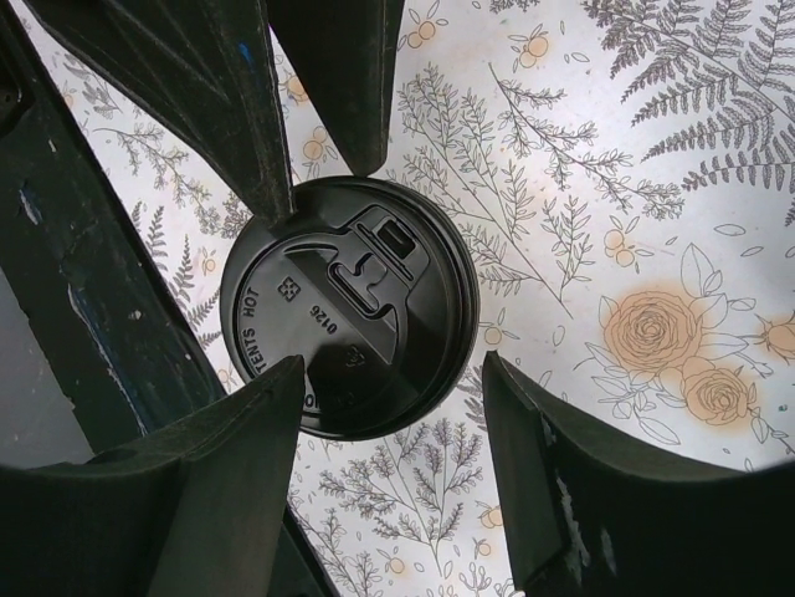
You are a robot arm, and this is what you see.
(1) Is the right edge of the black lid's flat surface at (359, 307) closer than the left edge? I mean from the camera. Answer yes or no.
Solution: yes
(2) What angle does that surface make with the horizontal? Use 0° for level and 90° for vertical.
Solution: 8 deg
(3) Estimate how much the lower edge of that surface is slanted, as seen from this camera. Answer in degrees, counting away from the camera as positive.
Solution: 4
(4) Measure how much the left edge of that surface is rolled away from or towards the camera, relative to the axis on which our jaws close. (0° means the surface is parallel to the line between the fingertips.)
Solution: 11 deg away from the camera
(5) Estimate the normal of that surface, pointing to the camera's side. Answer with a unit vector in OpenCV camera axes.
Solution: (-0.20, 0.05, -0.98)
